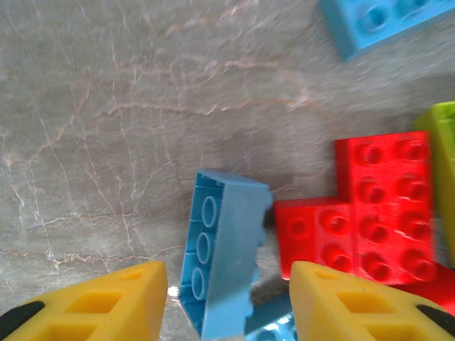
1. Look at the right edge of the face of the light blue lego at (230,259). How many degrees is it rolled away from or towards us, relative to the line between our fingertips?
away from us by 25°
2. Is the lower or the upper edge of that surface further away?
the lower edge
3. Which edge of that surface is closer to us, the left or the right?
the left edge
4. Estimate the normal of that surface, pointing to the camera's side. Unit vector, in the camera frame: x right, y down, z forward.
(0.41, 0.13, -0.90)
